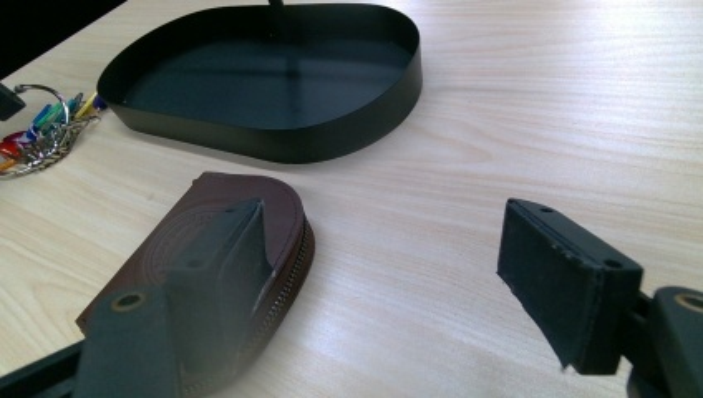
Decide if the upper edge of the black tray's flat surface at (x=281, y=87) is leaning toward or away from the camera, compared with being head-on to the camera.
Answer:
away
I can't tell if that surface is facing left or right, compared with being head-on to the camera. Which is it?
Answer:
left
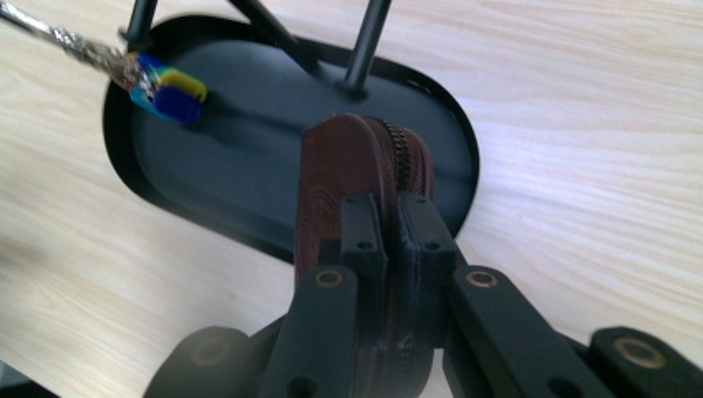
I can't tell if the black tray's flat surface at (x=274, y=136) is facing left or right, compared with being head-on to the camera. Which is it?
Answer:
left
